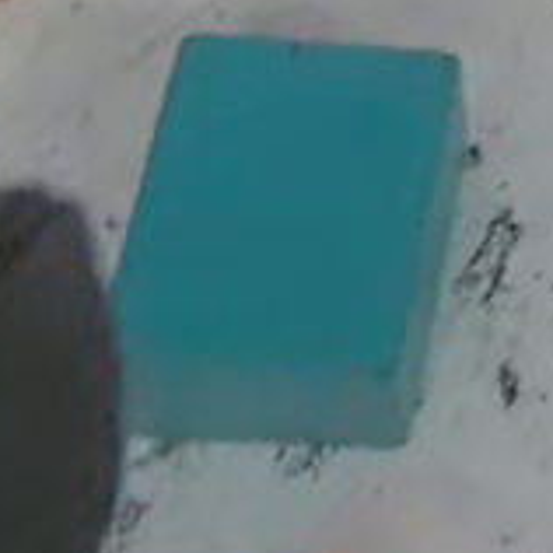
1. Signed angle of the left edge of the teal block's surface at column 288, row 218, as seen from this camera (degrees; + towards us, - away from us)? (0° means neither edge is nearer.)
-6
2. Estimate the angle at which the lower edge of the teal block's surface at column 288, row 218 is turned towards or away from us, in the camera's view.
17 degrees towards.
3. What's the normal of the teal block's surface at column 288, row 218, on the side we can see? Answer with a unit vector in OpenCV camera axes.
[-0.11, -0.27, -0.96]
